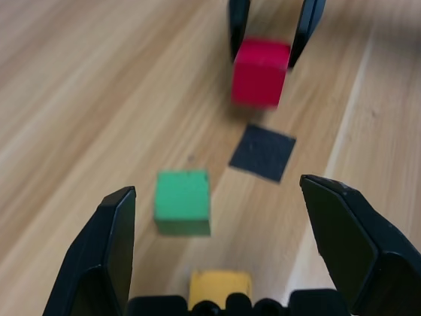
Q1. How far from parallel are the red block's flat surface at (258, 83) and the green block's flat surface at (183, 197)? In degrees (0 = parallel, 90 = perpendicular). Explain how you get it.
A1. Normal (right, down, forward): [-0.30, 0.64, -0.71]
Other normal: [-0.04, -0.57, -0.82]
Result: 77 deg

